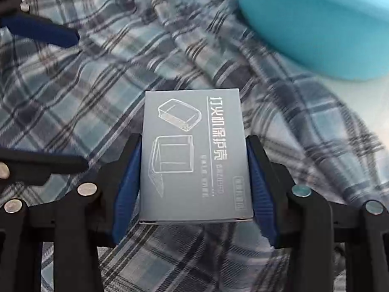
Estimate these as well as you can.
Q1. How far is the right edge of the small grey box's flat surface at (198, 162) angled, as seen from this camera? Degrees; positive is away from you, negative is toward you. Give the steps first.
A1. Normal (right, down, forward): (-0.04, -0.36, -0.93)
Result: -1

